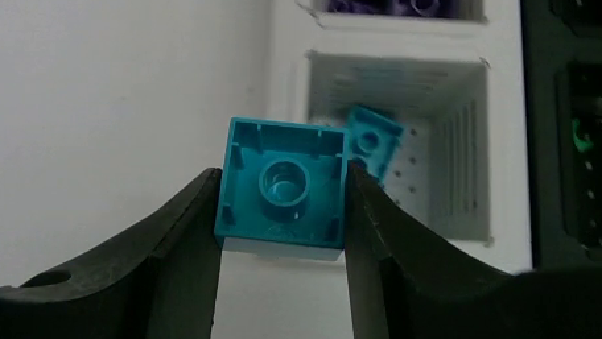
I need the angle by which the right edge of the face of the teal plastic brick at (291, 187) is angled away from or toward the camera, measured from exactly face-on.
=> 1° toward the camera
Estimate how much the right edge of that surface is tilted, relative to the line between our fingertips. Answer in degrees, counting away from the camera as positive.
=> 1
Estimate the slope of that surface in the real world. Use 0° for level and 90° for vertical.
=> 16°
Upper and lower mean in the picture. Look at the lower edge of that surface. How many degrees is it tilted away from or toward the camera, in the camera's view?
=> 21° toward the camera
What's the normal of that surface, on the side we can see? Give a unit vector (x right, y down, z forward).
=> [-0.01, -0.39, -0.92]
